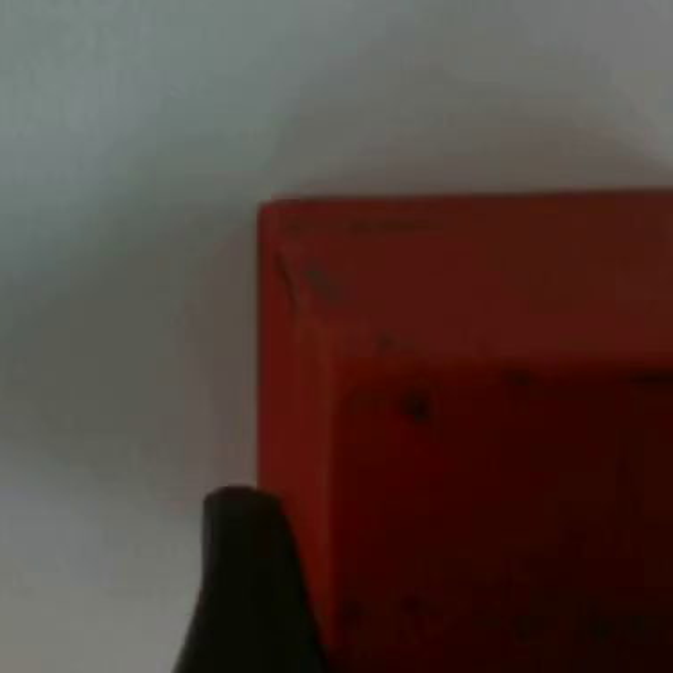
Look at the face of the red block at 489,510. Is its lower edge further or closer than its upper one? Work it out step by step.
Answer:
Normal (right, down, forward): [0.06, 0.18, -0.98]
Result: Further.
